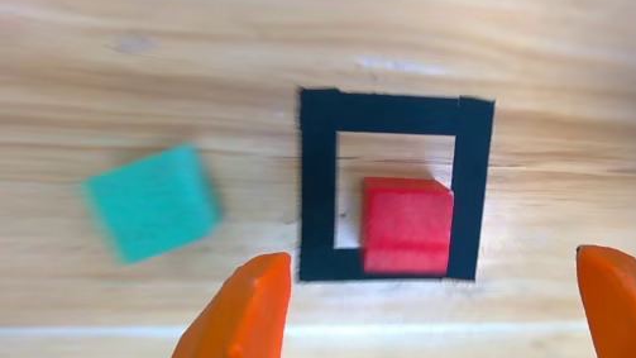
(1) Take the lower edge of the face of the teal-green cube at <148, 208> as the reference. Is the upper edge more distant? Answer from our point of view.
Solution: No.
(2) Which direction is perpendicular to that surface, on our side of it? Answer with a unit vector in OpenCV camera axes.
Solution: [-0.01, 0.15, -0.99]
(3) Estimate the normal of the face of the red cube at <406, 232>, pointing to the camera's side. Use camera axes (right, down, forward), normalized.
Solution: [0.01, 0.18, -0.98]
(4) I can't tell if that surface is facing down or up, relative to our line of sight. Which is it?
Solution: Down.
